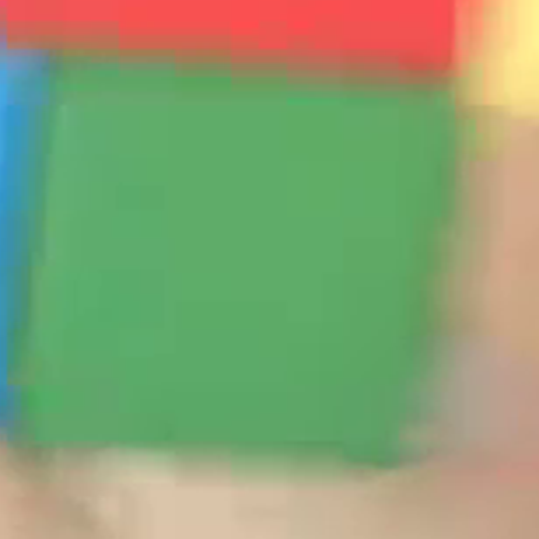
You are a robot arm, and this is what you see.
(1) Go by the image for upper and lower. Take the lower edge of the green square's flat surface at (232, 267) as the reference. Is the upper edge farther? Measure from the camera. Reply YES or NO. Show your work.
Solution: Normal (right, down, forward): [0.27, 0.16, -0.95]
Result: NO
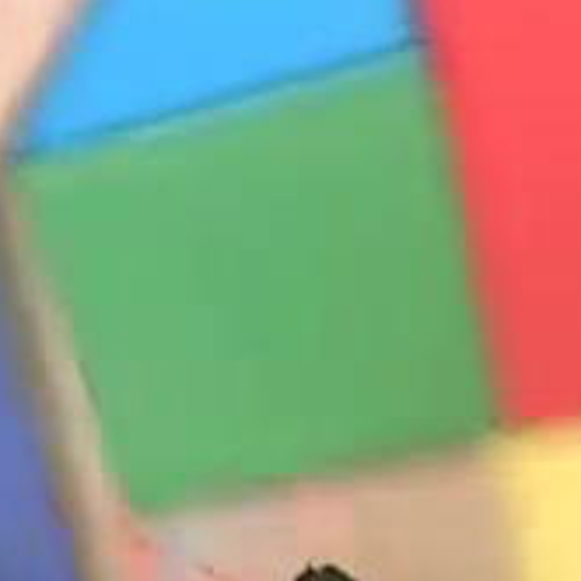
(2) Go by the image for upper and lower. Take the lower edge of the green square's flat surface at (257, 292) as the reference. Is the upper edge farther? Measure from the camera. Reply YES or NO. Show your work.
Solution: Normal (right, down, forward): [0.14, 0.44, -0.89]
Result: NO
